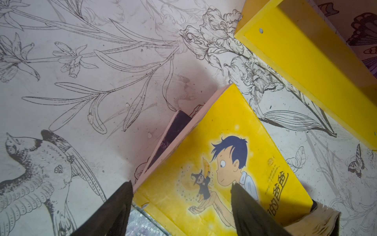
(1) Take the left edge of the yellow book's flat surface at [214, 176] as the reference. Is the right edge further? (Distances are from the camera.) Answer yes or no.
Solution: yes
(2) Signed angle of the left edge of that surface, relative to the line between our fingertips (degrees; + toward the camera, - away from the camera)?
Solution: 17
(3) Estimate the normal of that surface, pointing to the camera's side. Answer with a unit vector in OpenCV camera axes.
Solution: [0.36, 0.01, -0.93]
